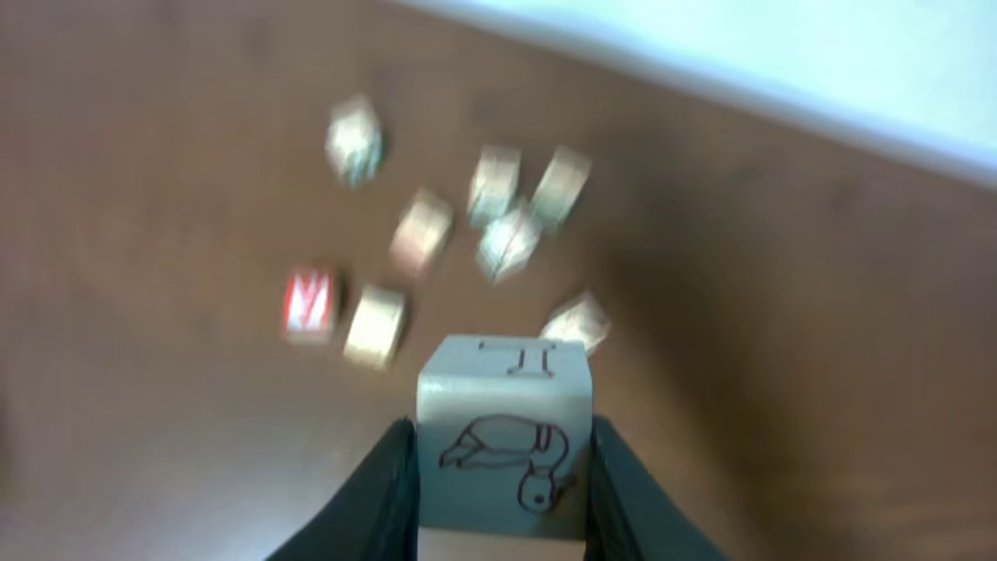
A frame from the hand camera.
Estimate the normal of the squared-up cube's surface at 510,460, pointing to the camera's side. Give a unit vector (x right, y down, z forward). (-0.09, 0.13, -0.99)
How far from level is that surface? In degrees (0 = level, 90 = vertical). 26 deg
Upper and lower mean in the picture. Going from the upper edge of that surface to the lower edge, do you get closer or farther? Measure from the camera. Farther
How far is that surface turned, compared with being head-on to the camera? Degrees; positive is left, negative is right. 4
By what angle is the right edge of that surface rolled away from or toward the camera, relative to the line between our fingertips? Toward the camera by 5 deg
